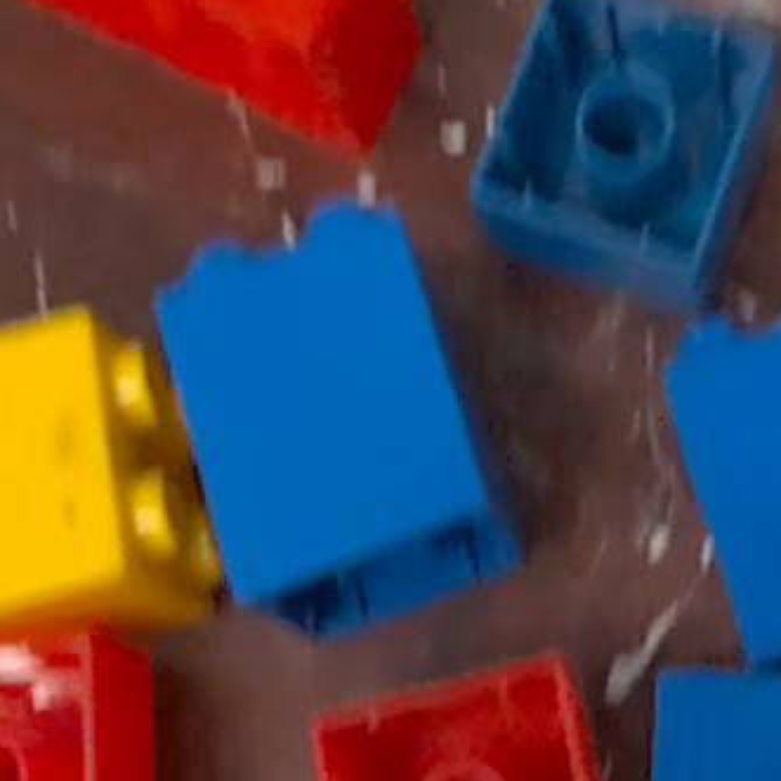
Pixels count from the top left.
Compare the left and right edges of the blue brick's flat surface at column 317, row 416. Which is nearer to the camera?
Right.
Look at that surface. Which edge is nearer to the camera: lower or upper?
Lower.
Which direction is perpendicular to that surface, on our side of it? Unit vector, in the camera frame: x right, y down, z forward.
x=-0.24, y=-0.29, z=-0.93
